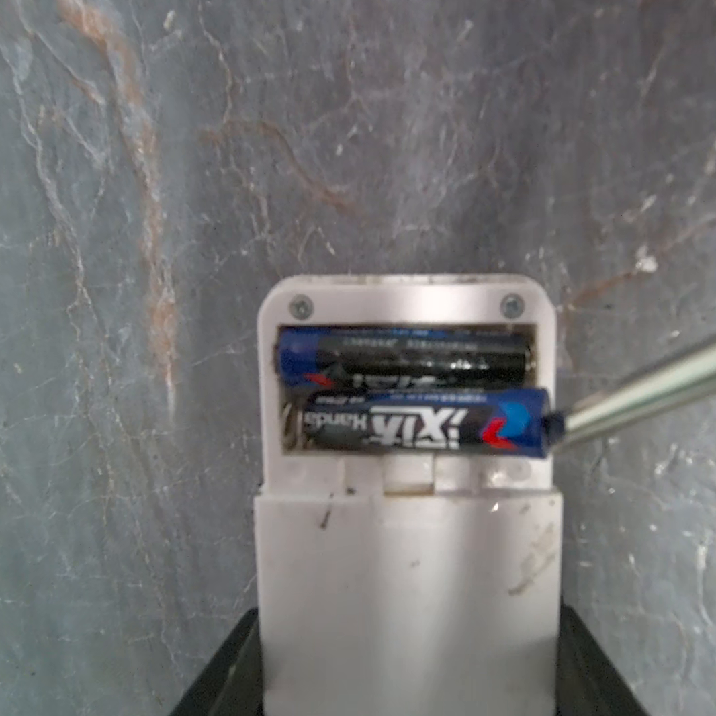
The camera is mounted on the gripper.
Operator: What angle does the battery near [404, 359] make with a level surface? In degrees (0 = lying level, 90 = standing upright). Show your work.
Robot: Ends: right [531, 363]; left [276, 356]
Axis, left to right (right, down, forward): [0.99, 0.03, -0.10]
Up: [-0.44, 0.10, -0.89]
Result: 20°
